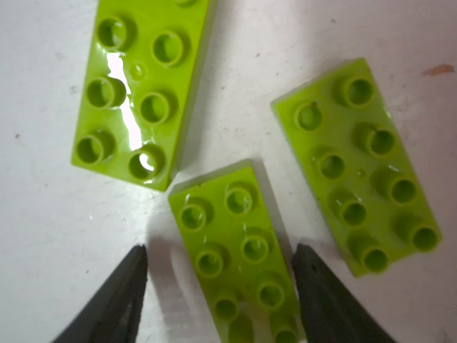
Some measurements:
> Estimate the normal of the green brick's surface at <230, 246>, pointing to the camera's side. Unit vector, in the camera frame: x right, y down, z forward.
[-0.03, 0.29, -0.96]
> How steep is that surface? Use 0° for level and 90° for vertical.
1°.
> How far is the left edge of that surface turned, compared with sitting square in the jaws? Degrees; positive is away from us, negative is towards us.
5
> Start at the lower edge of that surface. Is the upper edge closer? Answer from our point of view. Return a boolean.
True
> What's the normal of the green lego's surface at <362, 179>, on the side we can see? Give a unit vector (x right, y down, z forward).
[-0.06, 0.31, -0.95]
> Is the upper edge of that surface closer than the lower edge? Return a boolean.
True
